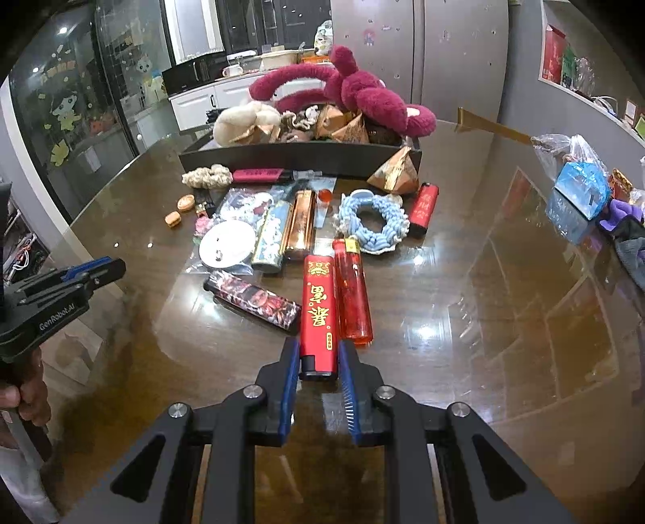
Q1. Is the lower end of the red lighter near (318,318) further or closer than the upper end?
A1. Closer

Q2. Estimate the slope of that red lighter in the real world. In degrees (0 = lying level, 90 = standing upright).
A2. 2°

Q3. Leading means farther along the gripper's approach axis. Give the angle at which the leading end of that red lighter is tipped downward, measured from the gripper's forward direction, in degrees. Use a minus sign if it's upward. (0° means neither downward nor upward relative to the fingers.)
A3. -40

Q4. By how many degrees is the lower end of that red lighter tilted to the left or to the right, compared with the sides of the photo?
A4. 1° left

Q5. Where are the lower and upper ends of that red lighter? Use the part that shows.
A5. (317,380) and (319,255)

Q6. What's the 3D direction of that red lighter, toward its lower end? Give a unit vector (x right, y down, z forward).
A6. [0.00, 0.78, -0.63]

